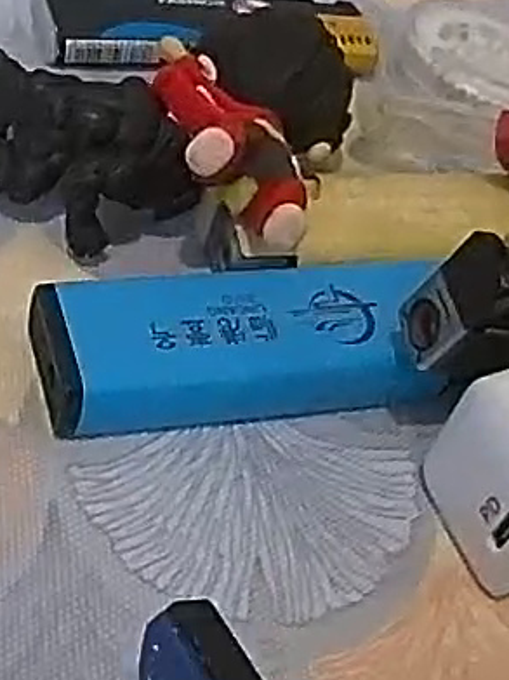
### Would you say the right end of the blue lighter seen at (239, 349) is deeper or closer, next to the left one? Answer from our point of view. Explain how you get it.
Ends: right (443, 320); left (33, 376)
Axis, left to right (right, down, forward): (0.89, -0.12, 0.43)
Result: Deeper.

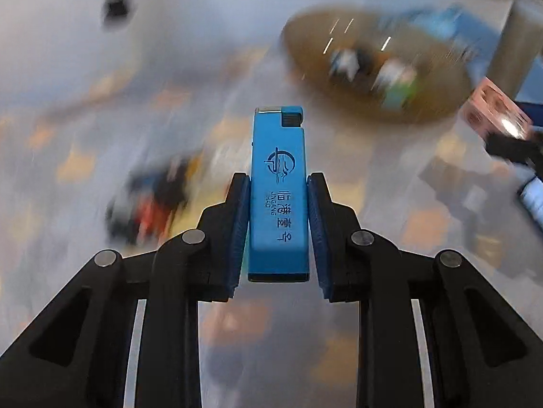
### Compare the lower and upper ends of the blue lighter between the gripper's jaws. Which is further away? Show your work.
Ends: lower (281, 283); upper (276, 106)
Axis, upper to lower (right, down, forward): (0.01, 0.94, -0.35)
Result: Upper.

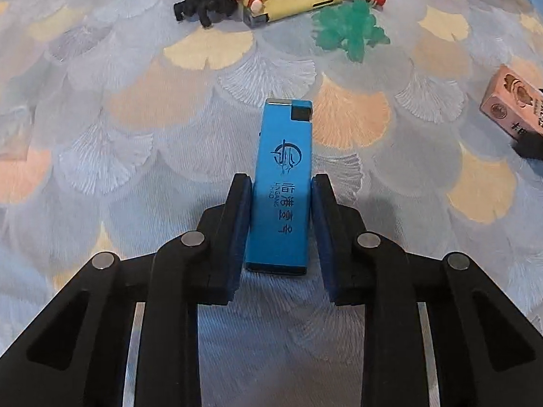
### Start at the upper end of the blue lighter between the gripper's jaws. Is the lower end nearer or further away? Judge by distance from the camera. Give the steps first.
Ends: lower (276, 274); upper (287, 99)
Axis, upper to lower (right, down, forward): (-0.08, 0.95, -0.29)
Result: Nearer.

